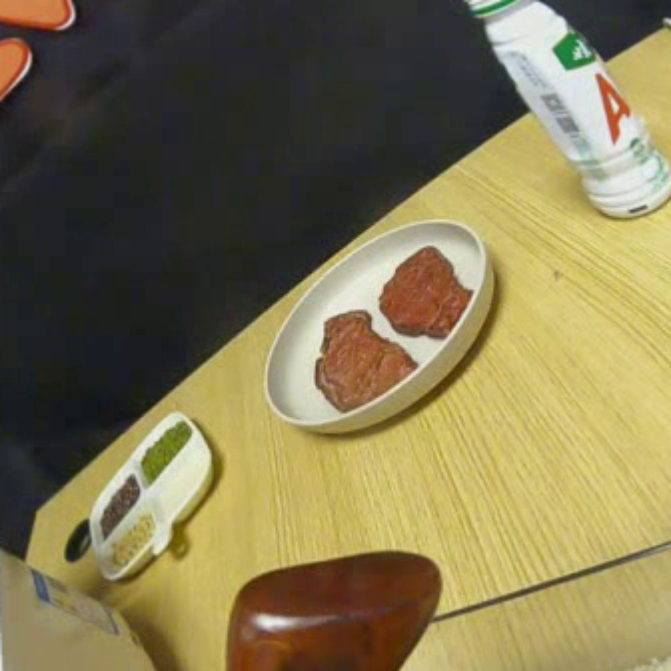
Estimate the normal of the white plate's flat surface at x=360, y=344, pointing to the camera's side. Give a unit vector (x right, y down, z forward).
[-0.65, -0.59, -0.48]
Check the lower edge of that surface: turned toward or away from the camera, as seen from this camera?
Toward.
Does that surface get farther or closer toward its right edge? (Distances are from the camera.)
Closer.
